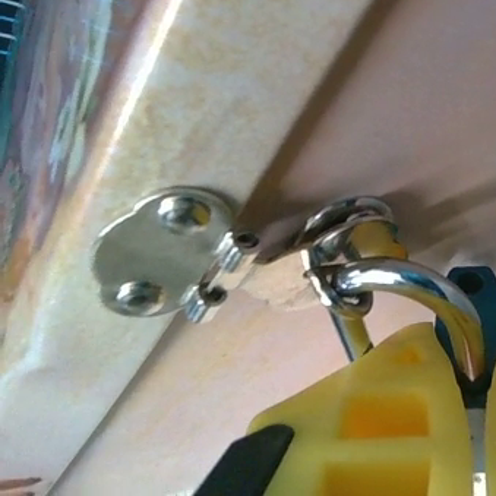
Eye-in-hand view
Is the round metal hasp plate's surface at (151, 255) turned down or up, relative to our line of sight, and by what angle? down by 49°
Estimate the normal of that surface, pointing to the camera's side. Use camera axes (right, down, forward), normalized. (0.09, 0.75, -0.66)
